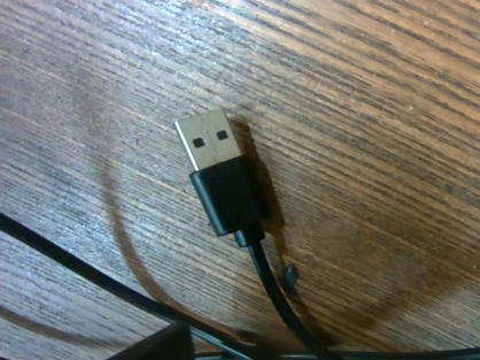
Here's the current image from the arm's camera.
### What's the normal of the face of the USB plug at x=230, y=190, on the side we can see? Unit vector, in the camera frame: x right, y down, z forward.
[0.26, -0.12, -0.96]

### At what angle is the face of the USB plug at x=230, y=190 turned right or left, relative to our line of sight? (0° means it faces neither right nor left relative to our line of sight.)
14° right

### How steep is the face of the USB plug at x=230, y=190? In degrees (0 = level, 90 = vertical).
41°

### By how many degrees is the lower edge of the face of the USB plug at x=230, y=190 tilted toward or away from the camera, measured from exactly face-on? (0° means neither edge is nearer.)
5° toward

